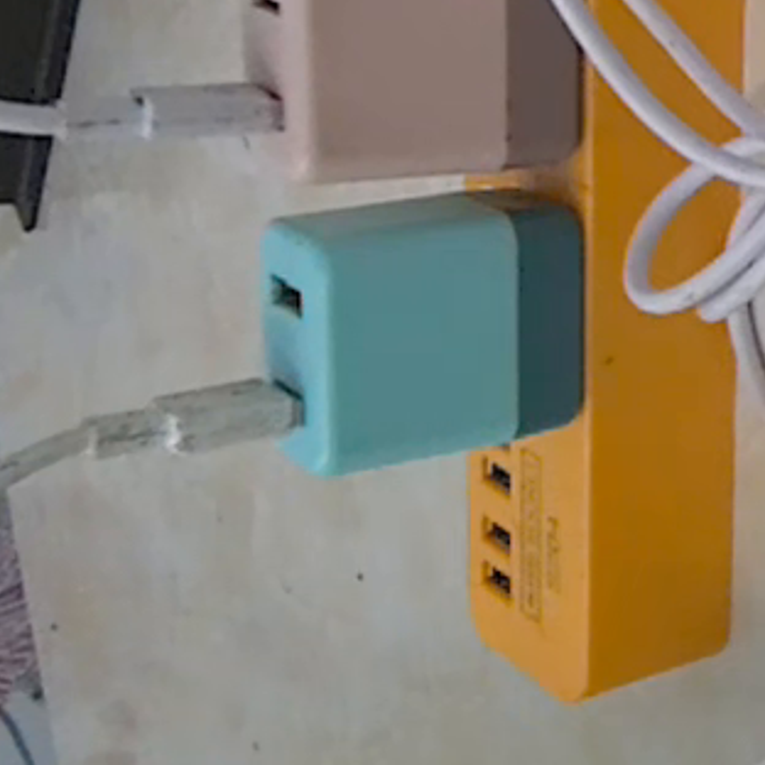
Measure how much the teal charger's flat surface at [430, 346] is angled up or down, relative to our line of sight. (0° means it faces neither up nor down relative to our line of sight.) Down by 16 degrees
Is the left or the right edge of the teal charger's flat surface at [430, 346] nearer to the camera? Left
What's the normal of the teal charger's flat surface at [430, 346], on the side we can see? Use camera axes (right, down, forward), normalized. x=0.36, y=0.27, z=-0.89
